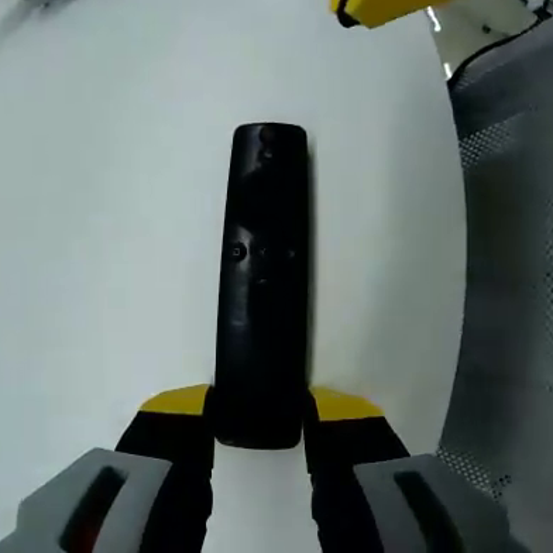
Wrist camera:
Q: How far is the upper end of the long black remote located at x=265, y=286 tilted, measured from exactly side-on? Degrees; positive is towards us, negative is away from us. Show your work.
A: Ends: upper x=270, y=123; lower x=260, y=448
Axis, lower to upper (right, down, forward): (0.03, -0.99, 0.10)
Result: -5
